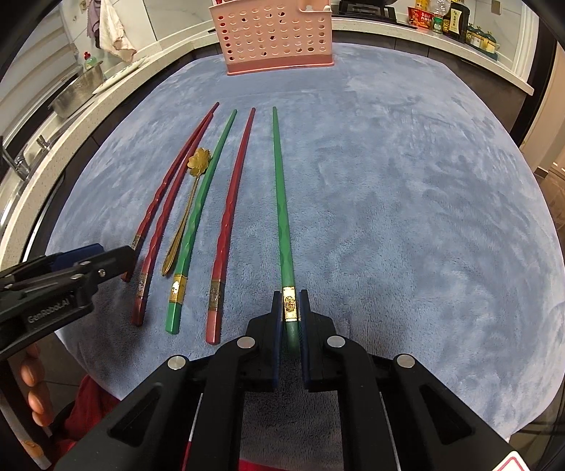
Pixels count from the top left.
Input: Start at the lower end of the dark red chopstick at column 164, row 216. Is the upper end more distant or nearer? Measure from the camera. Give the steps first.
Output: Ends: upper column 212, row 113; lower column 136, row 325
Axis, lower to upper (right, down, forward): (0.06, -0.88, 0.47)
Result: more distant
